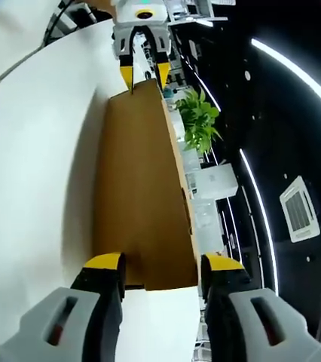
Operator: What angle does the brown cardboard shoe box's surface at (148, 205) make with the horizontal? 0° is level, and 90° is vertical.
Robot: 88°
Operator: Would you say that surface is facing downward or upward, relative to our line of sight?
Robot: up
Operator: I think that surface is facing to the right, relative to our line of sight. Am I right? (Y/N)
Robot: N
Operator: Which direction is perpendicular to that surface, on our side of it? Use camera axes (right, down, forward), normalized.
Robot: [-0.32, -0.42, -0.85]
